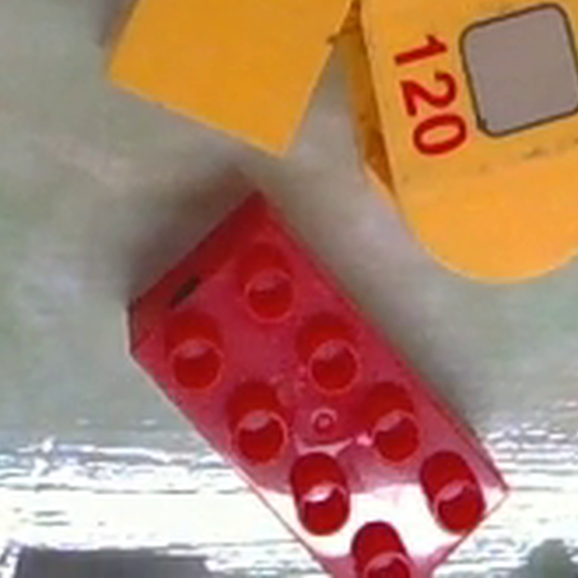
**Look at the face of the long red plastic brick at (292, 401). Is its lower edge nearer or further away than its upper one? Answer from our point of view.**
further away

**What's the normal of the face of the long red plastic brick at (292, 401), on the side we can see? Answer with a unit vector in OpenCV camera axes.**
[0.14, 0.29, -0.95]

